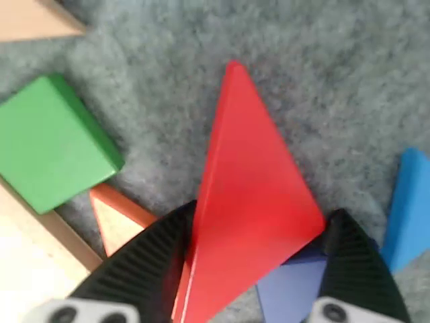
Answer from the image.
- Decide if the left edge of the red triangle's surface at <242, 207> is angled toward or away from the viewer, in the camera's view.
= toward
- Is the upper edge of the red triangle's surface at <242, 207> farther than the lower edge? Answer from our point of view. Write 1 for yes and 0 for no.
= 0
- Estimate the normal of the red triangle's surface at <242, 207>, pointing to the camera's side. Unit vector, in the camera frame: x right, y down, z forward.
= x=0.26, y=0.41, z=-0.88
